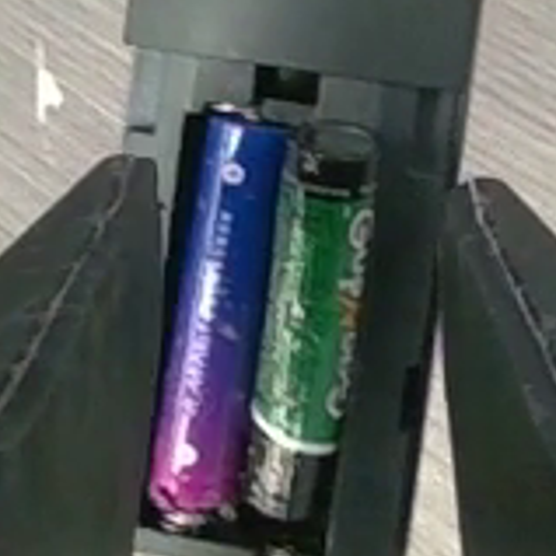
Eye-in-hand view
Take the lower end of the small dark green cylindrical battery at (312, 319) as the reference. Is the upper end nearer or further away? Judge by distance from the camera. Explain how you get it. Ends: upper (341, 123); lower (283, 523)
Axis, lower to upper (right, down, forward): [0.14, -0.98, -0.12]
Result: Nearer
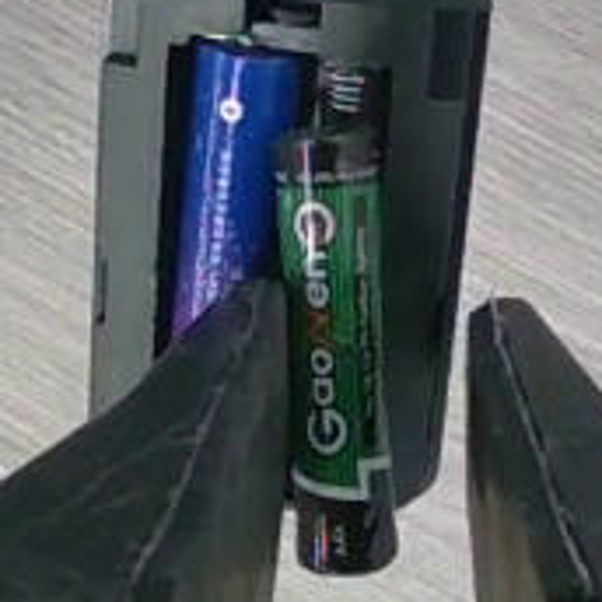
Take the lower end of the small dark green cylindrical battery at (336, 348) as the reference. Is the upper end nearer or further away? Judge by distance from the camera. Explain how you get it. Ends: upper (330, 130); lower (341, 573)
Axis, lower to upper (right, down, forward): [-0.03, -0.96, -0.26]
Result: Nearer
